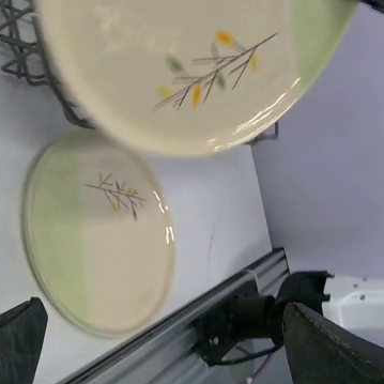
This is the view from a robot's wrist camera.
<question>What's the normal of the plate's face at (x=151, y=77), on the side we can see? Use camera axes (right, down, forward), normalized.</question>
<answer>[0.60, 0.50, -0.63]</answer>
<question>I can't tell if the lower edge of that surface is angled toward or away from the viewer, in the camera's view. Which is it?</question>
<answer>Away from the viewer.</answer>
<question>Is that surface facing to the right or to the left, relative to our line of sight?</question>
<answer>To the right.</answer>
